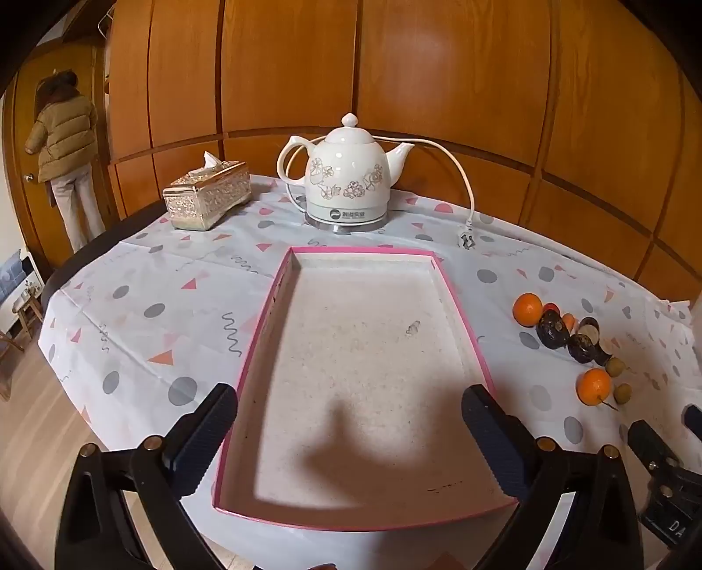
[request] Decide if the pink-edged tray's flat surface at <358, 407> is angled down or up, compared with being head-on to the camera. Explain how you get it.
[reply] Normal (right, down, forward): x=0.03, y=-0.81, z=-0.59
Result: Up
